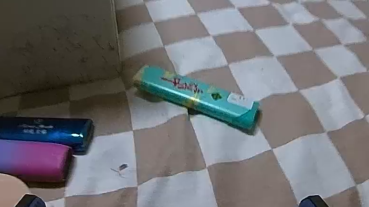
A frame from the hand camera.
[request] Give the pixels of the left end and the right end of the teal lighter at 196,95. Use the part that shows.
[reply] 135,73 and 257,119
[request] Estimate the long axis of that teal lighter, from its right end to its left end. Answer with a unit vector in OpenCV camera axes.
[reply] [-0.89, -0.35, 0.29]
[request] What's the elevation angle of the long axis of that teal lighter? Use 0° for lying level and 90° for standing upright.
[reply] 2 degrees
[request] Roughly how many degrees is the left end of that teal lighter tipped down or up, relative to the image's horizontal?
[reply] 21 degrees up
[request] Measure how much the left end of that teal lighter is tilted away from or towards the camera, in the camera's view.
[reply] 16 degrees away
